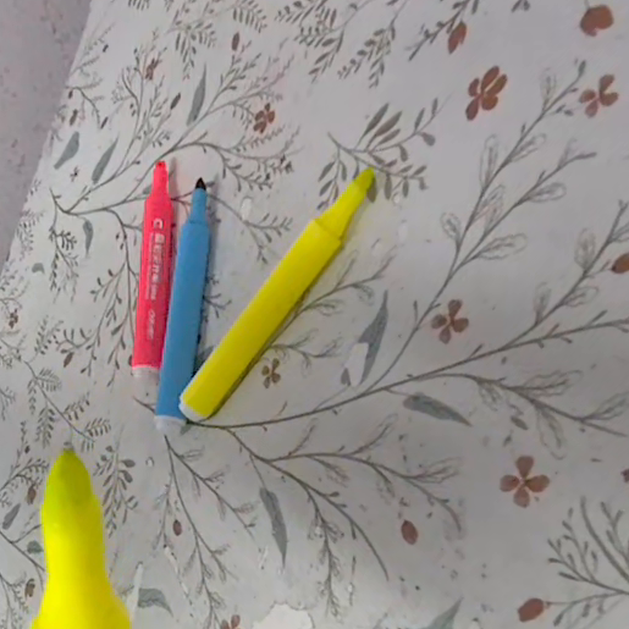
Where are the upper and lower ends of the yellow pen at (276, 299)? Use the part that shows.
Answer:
(372, 171) and (186, 418)
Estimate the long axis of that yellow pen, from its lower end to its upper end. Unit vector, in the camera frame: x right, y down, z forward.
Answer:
[0.63, -0.75, -0.23]
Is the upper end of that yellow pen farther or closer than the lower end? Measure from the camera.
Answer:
closer
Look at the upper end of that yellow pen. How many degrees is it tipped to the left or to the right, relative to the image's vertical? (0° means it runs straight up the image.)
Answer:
37° to the right
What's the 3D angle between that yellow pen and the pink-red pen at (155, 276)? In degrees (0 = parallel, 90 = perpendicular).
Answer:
57°
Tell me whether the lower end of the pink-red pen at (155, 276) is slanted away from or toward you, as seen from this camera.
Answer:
toward me
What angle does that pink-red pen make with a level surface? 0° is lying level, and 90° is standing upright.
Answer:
1°
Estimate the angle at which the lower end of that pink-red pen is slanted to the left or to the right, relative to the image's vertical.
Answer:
5° to the left
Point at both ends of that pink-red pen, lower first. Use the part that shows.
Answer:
(146, 384) and (164, 162)
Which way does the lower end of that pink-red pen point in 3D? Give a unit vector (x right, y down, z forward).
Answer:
[0.00, 0.88, -0.48]
